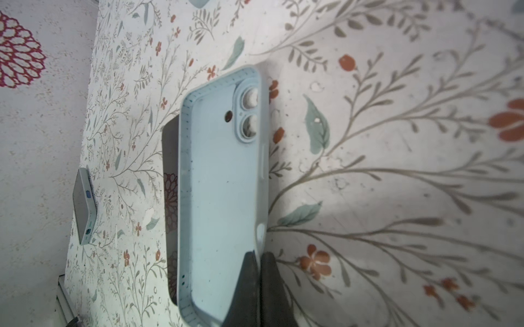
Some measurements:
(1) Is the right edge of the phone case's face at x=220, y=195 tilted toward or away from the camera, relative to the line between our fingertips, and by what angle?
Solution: toward the camera by 35°
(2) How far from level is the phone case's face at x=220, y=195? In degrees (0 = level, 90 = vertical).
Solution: 2°
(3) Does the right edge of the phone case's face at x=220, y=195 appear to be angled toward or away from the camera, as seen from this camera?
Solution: toward the camera
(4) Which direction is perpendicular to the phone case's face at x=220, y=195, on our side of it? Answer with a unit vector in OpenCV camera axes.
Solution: (-0.56, -0.07, -0.82)
